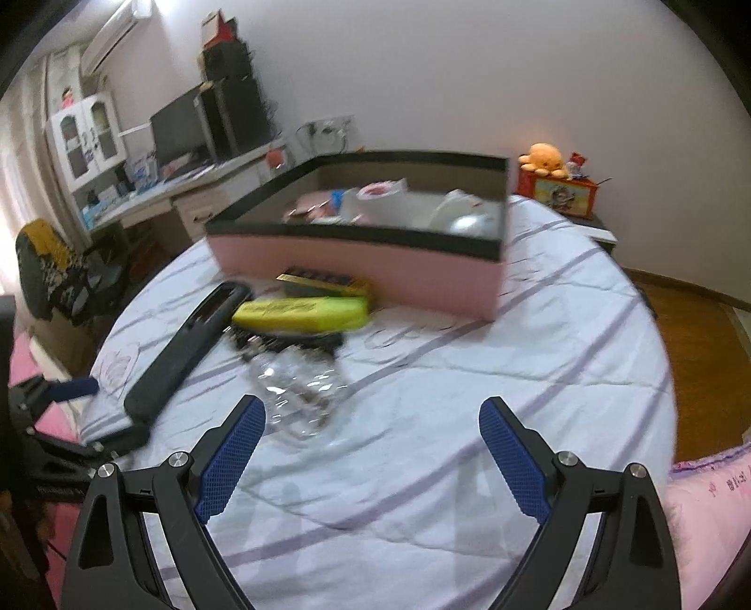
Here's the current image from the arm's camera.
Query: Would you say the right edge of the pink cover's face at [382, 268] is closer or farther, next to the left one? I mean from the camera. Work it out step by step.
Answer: Normal (right, down, forward): x=-0.41, y=0.61, z=-0.68
Result: Closer
